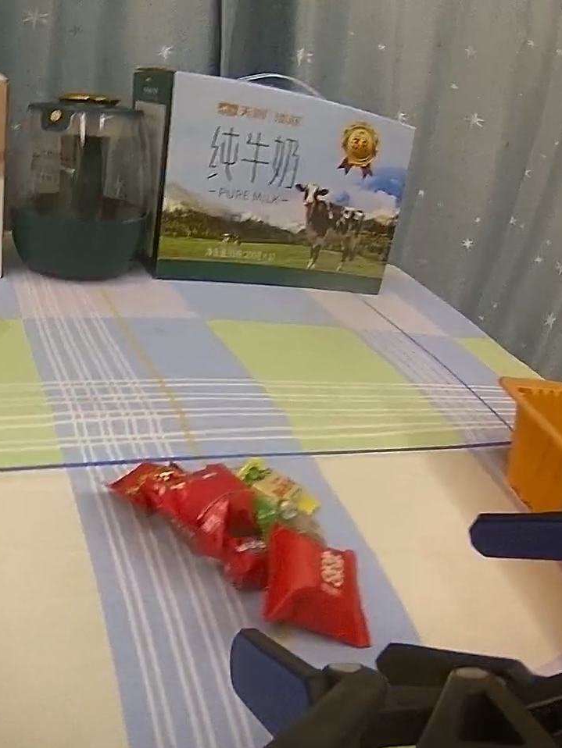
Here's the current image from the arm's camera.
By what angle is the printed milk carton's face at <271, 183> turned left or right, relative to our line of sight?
Right by 28°
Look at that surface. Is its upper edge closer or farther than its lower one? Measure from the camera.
Closer
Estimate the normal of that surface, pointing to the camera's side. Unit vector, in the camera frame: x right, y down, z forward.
(0.45, 0.47, -0.76)
